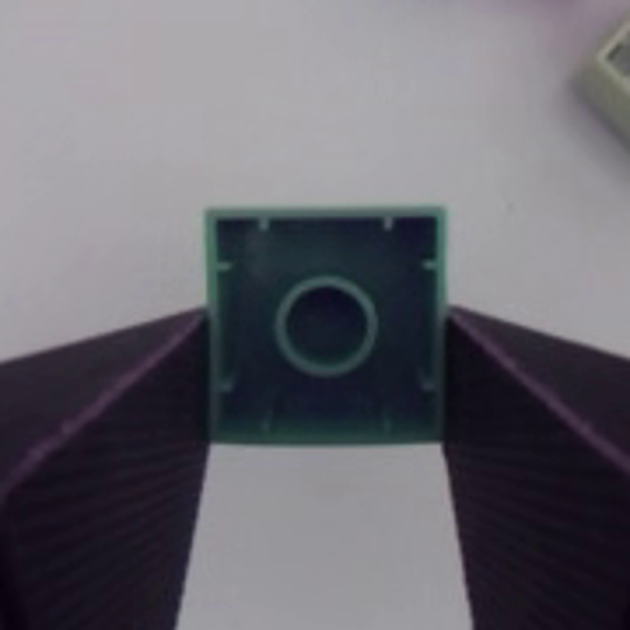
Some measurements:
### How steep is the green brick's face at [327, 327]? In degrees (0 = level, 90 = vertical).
2 degrees

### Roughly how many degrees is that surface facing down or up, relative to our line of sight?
down by 7 degrees

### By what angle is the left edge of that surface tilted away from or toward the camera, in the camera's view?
away by 1 degree

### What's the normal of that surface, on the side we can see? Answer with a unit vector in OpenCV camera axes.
[-0.04, 0.10, -0.99]

